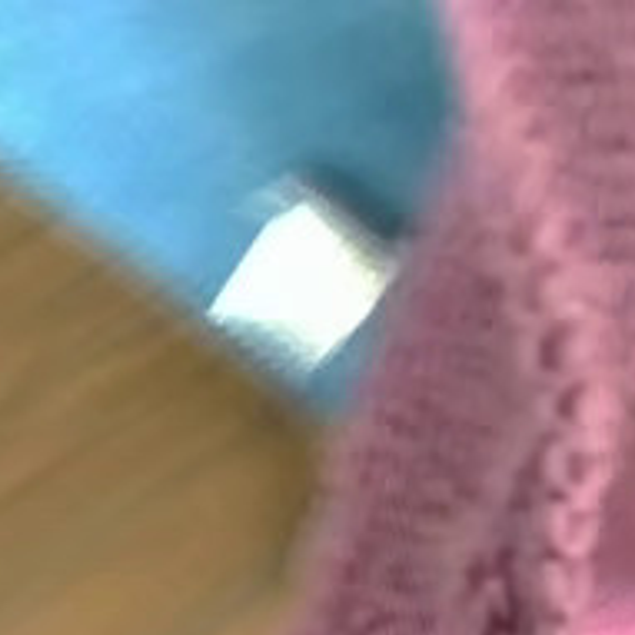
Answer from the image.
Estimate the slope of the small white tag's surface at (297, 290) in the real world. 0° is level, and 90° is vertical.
36°.
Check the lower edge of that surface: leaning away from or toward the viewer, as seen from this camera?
Away.
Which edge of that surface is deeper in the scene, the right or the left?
Left.
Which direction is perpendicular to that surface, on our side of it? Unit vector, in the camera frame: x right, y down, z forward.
(-0.49, 0.24, -0.84)
